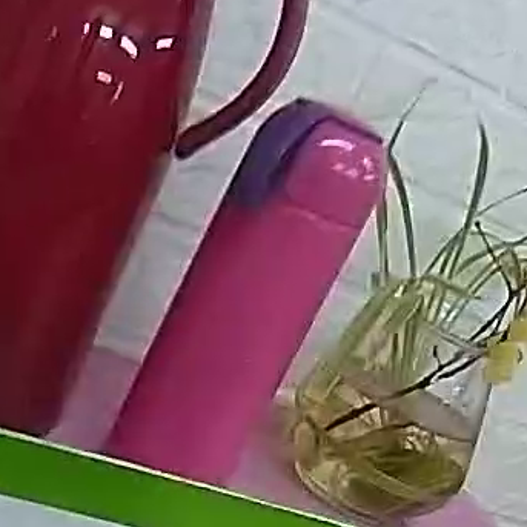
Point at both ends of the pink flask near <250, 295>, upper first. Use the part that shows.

<340, 112> and <161, 479>

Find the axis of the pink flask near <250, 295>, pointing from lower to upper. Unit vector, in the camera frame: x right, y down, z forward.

[0.42, -0.88, -0.22]

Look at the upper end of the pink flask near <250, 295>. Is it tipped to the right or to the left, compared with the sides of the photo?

Right.

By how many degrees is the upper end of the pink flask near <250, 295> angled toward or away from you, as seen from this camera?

Toward by 15°.

